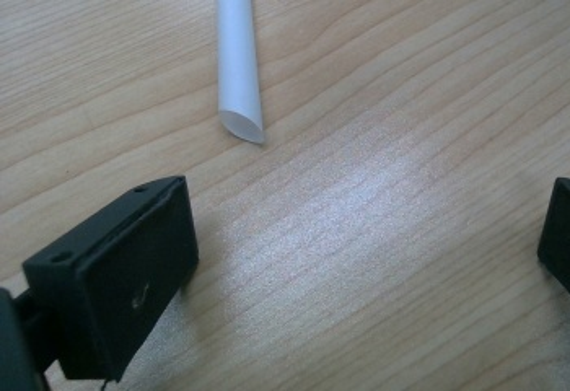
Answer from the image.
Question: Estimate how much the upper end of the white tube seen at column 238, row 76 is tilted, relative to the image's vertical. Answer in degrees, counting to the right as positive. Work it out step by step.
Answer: Ends: upper column 233, row 0; lower column 242, row 143
Result: -4

